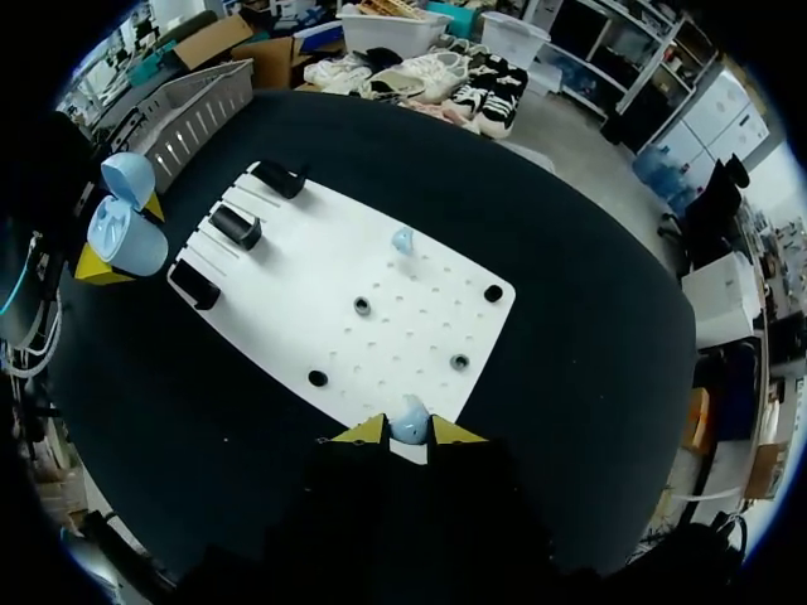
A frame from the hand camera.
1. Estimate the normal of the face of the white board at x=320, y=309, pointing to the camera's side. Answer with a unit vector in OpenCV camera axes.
[0.07, -0.29, -0.96]
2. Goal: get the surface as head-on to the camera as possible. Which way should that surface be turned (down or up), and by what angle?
turn it down by 16 deg
